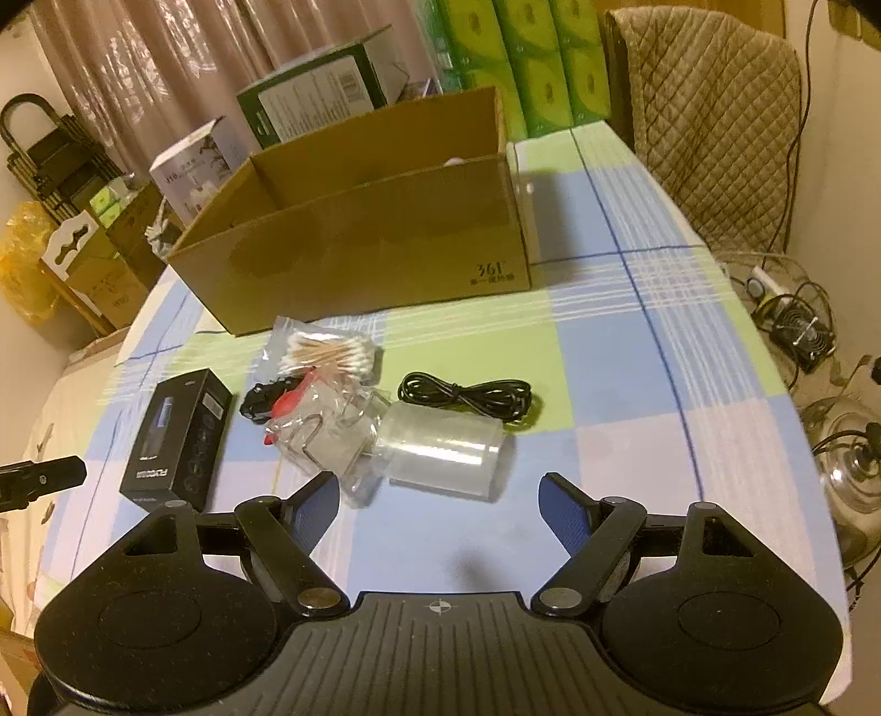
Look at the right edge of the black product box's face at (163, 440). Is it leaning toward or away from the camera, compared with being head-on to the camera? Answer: Toward.
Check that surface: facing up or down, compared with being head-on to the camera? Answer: Up.
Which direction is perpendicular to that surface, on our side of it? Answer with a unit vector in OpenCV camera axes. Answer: x=-0.22, y=-0.64, z=-0.73
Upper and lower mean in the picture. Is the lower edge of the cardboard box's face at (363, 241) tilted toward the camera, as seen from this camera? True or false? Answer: False.
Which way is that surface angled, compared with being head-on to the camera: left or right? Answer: Left.
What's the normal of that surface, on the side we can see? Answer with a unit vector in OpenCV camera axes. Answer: x=-0.08, y=0.80, z=-0.59
